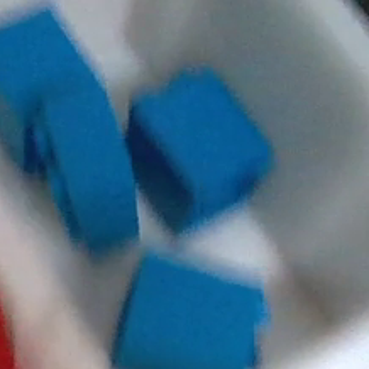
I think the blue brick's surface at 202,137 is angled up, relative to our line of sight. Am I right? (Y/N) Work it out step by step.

Normal (right, down, forward): x=0.23, y=-0.53, z=-0.82
Result: Y

